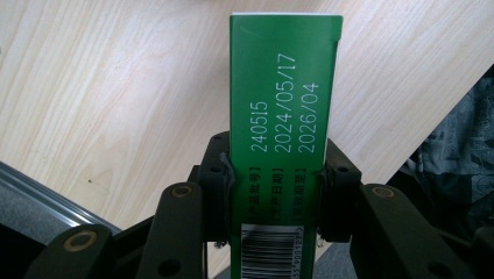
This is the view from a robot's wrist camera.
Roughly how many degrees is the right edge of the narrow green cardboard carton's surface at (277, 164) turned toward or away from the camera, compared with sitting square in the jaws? 3 degrees toward.
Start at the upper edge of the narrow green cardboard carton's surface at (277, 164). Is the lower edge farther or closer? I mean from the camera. Farther.
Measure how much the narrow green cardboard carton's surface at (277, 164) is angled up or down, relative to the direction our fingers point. 3 degrees up.
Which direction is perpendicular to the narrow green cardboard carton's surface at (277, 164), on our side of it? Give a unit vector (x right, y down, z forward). x=-0.05, y=0.26, z=-0.97
